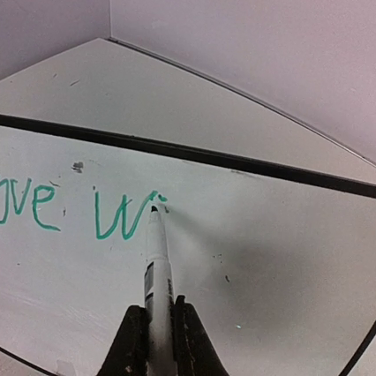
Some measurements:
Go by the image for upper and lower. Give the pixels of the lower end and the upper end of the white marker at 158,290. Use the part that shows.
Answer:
161,375 and 156,206
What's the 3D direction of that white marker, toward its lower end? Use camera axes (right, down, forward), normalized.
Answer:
x=0.11, y=0.49, z=-0.87
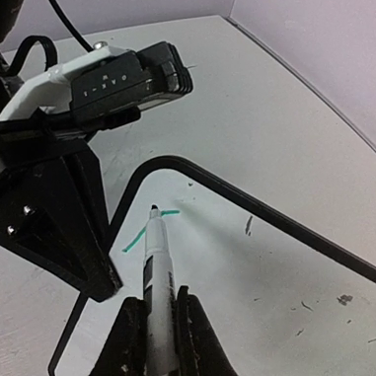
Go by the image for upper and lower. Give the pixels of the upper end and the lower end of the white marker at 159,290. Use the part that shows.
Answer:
156,205 and 162,375
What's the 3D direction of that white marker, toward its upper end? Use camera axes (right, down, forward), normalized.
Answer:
x=-0.10, y=-0.45, z=0.89
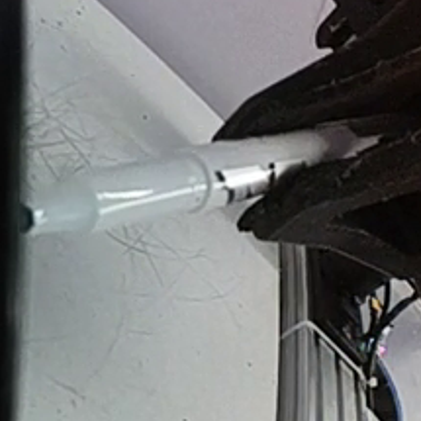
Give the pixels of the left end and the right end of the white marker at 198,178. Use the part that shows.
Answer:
26,223 and 370,132
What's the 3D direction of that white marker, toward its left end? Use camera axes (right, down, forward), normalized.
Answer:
x=-0.75, y=0.22, z=-0.62
